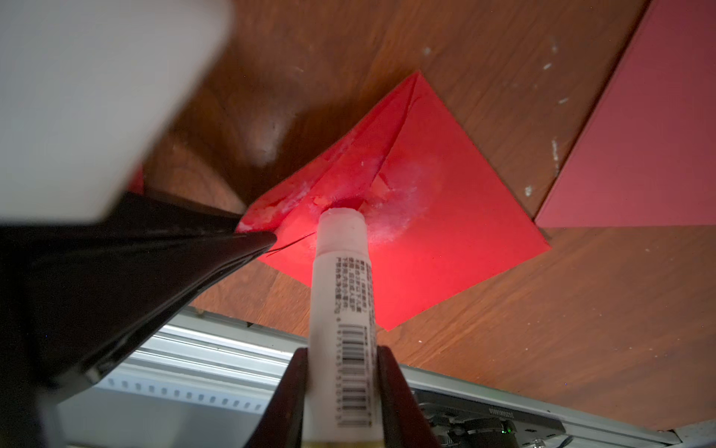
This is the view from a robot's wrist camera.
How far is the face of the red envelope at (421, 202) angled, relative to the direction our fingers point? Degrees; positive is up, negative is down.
-12

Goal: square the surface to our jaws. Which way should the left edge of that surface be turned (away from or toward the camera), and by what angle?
Turn it away from the camera by 2°

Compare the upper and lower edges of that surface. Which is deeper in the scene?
Lower

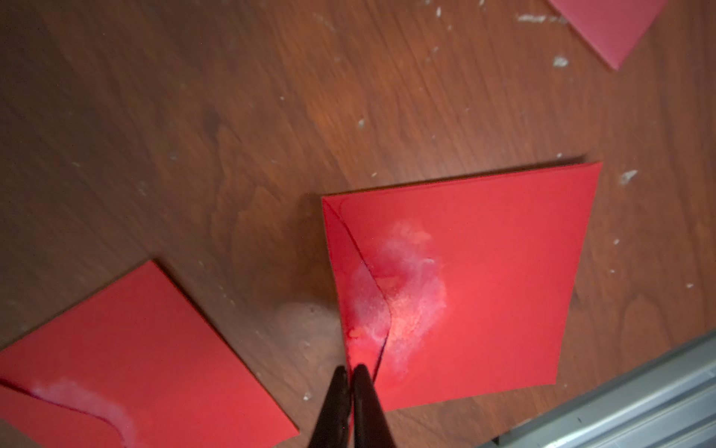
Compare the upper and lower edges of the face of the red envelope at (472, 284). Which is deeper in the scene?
Lower

